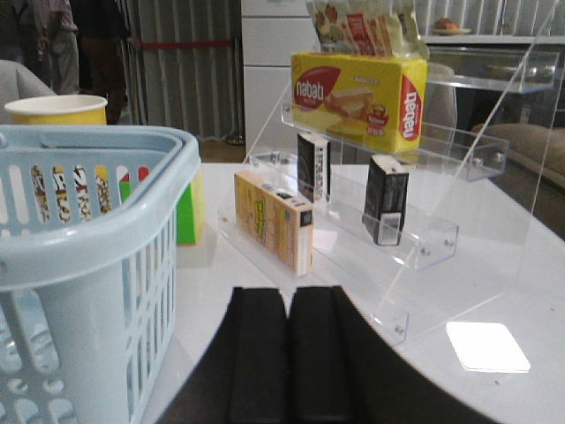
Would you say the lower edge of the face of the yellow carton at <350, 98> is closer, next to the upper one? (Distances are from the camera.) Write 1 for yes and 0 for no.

0

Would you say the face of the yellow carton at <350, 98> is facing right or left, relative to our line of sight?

Left

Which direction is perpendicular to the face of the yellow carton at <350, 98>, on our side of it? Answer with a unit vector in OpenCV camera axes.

(-0.84, 0.24, -0.49)

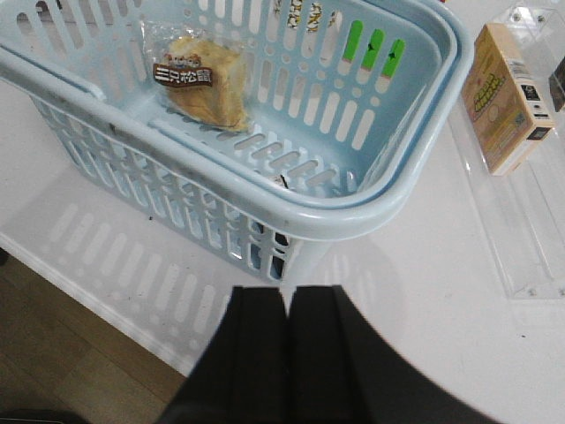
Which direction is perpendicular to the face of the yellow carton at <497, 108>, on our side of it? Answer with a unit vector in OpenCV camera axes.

(-0.99, -0.01, -0.14)

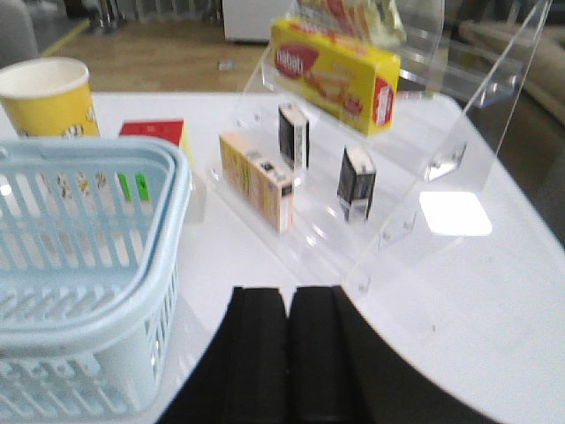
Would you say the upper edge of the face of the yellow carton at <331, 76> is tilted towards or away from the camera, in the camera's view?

Towards

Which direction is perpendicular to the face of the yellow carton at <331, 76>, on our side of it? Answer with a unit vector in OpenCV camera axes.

(-0.82, 0.40, -0.42)

